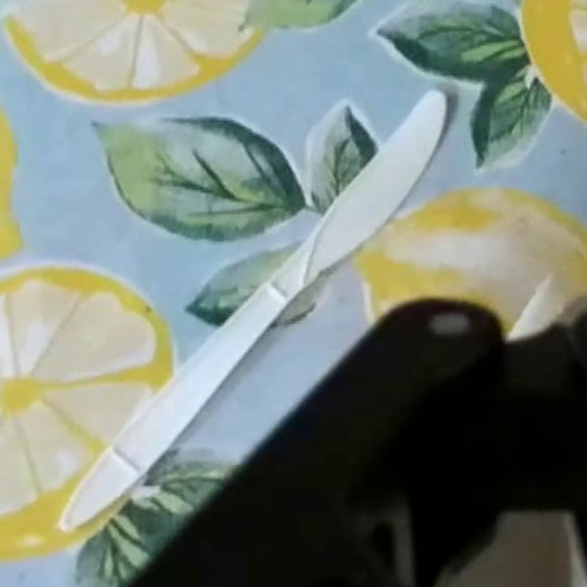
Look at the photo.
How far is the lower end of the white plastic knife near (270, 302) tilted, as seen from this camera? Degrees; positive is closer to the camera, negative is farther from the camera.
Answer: 4
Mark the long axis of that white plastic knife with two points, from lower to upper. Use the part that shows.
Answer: (61, 528) and (454, 104)
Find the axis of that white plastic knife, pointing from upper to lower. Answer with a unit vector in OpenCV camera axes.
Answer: x=-0.67, y=0.74, z=-0.09
